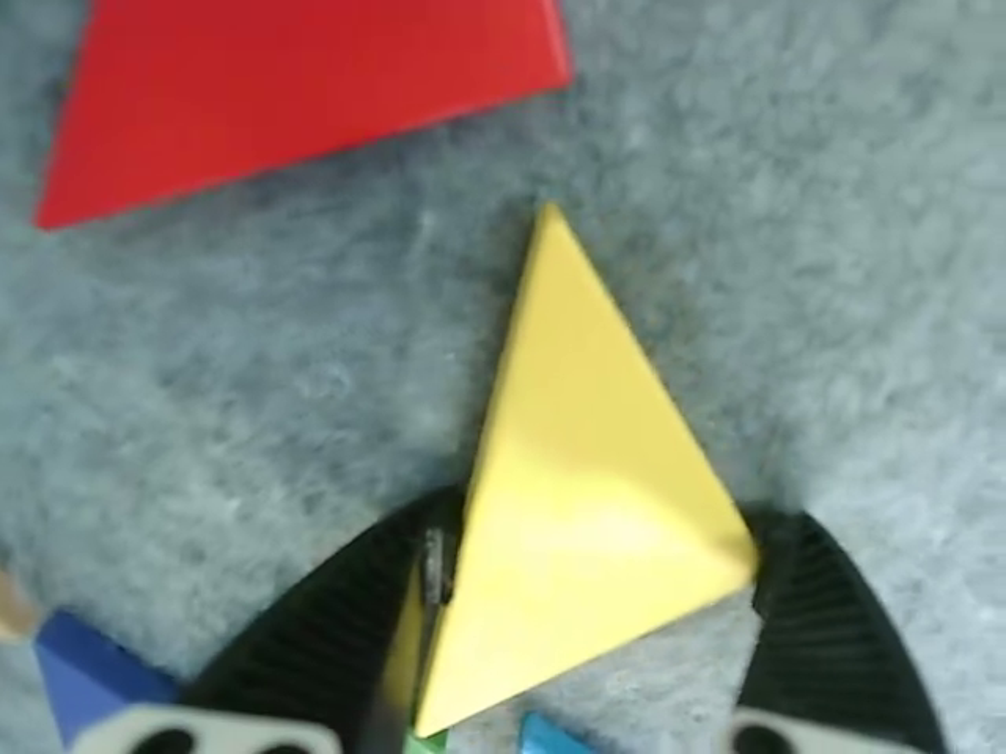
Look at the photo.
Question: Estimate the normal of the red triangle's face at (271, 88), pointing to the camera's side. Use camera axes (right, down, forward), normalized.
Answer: (-0.03, 0.47, -0.88)

